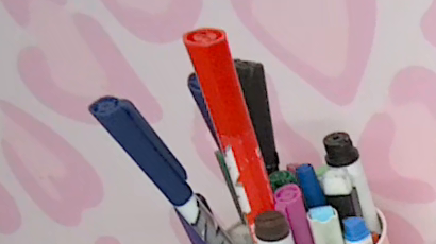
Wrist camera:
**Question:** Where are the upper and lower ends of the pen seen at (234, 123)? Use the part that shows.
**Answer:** (198, 28) and (265, 208)

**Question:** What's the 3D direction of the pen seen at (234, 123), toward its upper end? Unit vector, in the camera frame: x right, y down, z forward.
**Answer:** (-0.28, -0.91, -0.29)

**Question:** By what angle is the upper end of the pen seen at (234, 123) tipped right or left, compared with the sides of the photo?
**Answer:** 20 degrees left

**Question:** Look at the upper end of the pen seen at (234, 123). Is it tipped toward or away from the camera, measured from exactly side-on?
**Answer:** toward the camera

